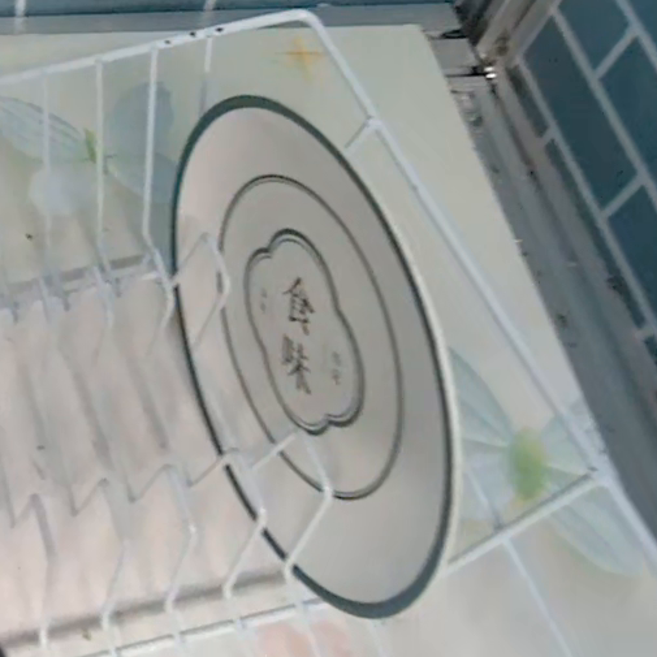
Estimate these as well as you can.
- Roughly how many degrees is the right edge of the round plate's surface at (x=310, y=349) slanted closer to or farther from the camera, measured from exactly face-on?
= Closer by 57 deg.
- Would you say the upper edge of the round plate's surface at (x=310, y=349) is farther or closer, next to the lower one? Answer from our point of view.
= Closer.
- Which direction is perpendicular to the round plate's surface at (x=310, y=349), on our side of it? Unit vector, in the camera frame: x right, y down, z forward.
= x=-0.81, y=0.20, z=-0.56
